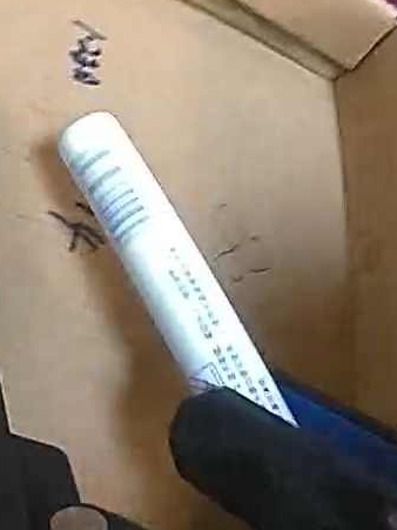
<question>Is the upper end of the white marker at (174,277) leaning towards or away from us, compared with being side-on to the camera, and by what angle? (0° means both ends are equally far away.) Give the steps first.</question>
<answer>Ends: upper (73,122); lower (268,435)
Axis, lower to upper (right, down, forward): [-0.53, -0.79, 0.30]
Result: 19 degrees away from us</answer>
